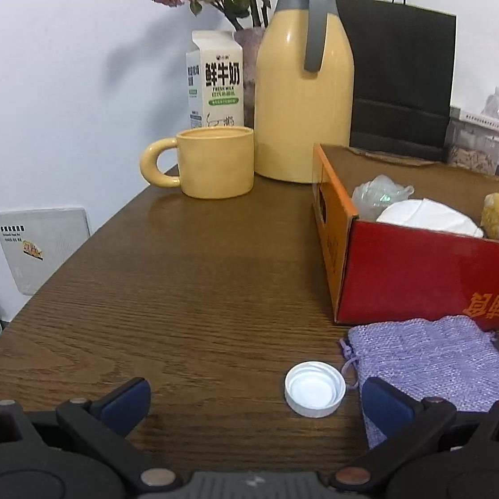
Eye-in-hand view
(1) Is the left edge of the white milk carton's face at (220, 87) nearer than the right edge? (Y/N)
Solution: Y
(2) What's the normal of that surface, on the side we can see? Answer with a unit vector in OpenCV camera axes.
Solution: [0.43, 0.41, -0.80]
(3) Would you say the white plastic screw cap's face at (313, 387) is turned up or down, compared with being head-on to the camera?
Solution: up
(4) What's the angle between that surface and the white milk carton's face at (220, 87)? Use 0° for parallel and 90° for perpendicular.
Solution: 86 deg
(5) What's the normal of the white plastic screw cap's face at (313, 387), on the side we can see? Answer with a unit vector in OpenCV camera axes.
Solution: [0.04, -0.86, -0.51]
